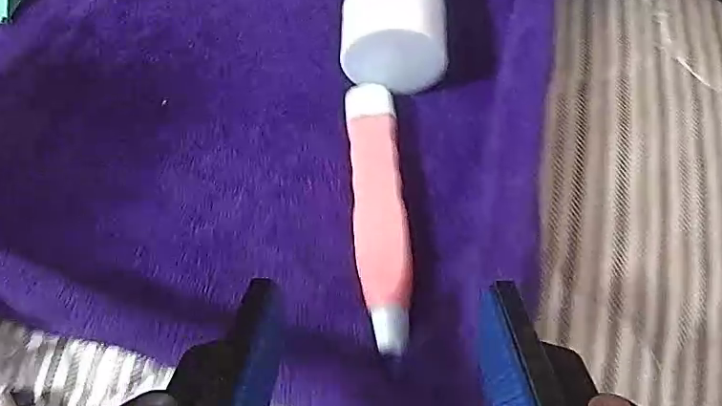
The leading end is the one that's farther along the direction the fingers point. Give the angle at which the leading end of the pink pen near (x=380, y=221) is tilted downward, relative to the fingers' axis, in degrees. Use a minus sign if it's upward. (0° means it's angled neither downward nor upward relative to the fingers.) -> -44
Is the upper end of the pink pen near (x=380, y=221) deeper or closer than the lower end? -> Deeper
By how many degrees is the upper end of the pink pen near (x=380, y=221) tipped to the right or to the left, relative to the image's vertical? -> Left by 6°
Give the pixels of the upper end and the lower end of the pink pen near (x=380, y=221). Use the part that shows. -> (x=367, y=86) and (x=393, y=357)
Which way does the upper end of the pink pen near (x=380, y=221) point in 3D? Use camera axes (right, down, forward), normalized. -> [-0.07, -0.89, 0.44]
